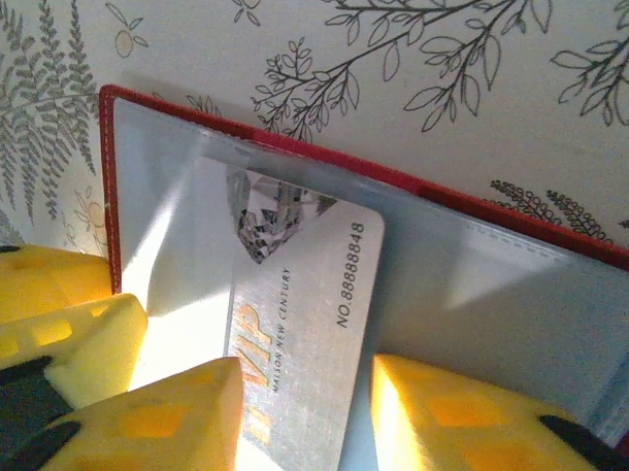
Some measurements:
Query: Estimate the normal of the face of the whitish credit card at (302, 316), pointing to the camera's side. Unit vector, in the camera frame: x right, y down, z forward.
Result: (-0.54, 0.27, -0.80)
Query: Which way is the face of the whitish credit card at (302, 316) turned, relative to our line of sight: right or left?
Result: Left
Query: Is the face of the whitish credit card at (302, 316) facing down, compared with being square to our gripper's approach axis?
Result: No
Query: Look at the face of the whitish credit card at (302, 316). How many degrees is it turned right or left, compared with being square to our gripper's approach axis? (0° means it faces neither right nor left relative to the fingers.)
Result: 35° left
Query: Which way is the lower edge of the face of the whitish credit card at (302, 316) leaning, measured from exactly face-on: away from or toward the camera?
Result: Away from the camera
